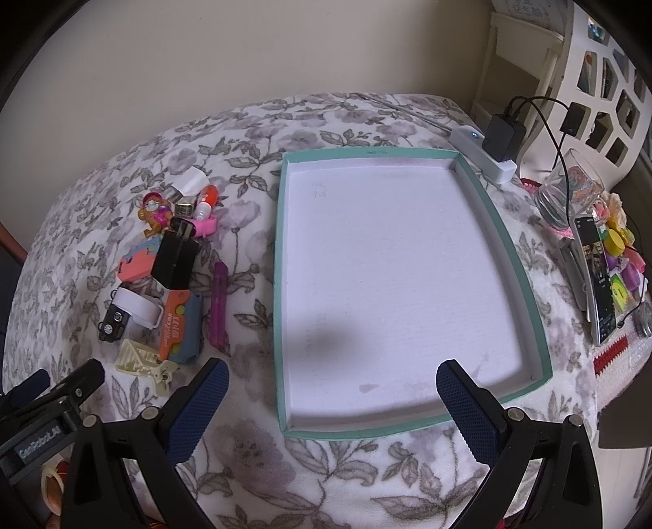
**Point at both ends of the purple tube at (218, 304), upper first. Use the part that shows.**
(222, 261) and (216, 348)

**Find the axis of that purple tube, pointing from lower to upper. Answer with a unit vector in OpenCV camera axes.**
[-0.07, -0.89, 0.45]

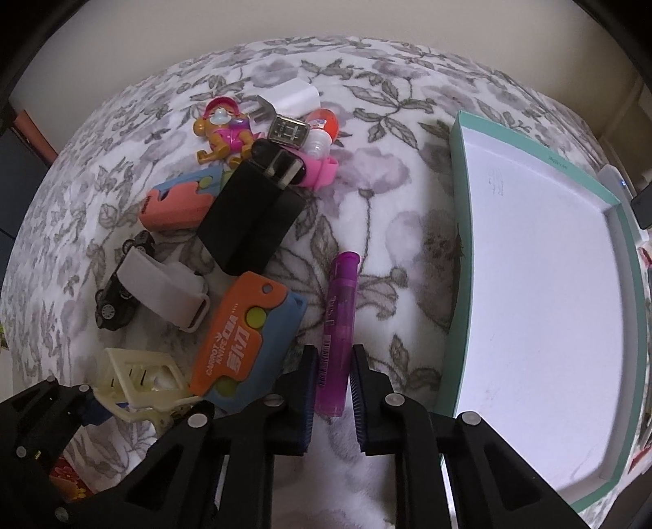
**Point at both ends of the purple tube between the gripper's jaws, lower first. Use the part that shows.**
(328, 416) and (345, 251)

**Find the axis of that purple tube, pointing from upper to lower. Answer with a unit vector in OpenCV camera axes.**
[-0.11, 0.92, -0.38]

